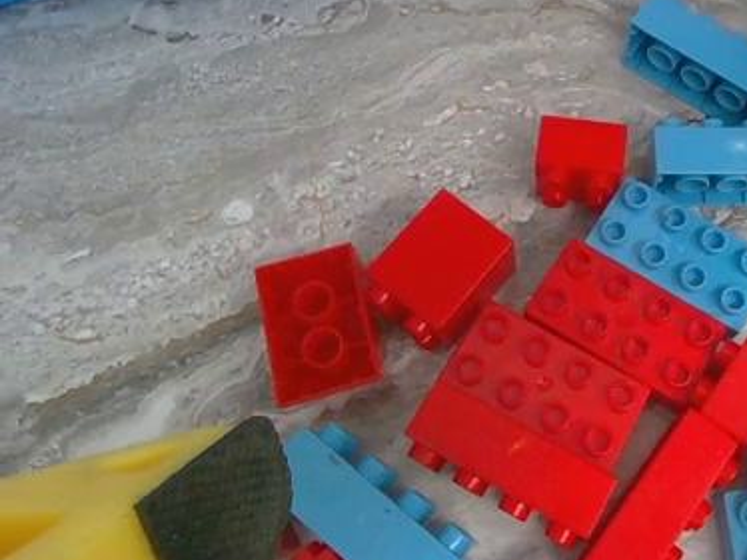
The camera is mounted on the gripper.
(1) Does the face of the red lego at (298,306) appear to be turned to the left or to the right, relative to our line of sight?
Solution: To the left
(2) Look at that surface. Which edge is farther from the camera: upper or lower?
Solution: The upper edge
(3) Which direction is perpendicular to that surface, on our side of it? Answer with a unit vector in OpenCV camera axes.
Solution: (-0.08, -0.27, -0.96)
